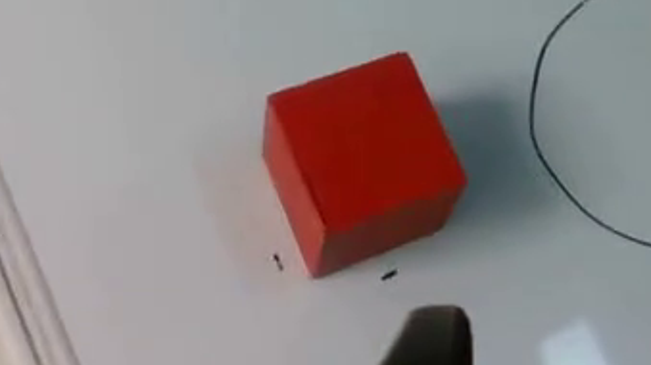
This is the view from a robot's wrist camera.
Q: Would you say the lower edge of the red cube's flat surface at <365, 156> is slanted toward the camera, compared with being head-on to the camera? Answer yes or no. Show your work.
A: Normal (right, down, forward): (0.07, -0.39, -0.92)
Result: Yes
